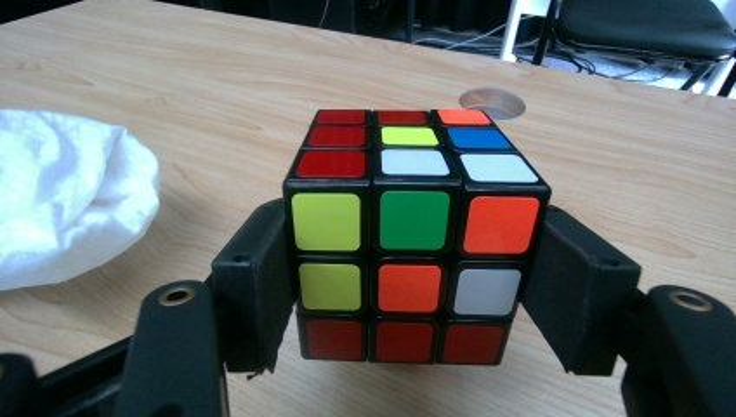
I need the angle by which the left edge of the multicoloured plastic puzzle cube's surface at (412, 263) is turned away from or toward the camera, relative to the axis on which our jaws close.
Away by 2°
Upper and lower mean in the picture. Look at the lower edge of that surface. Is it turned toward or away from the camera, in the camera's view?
Away
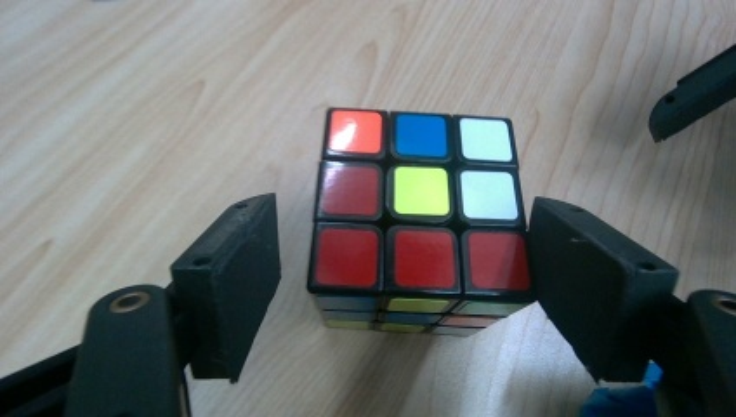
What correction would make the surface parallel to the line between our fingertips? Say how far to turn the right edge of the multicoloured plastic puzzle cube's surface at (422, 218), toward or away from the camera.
Turn it toward the camera by 1°
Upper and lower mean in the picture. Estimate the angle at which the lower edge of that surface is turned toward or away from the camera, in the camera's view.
Toward by 24°
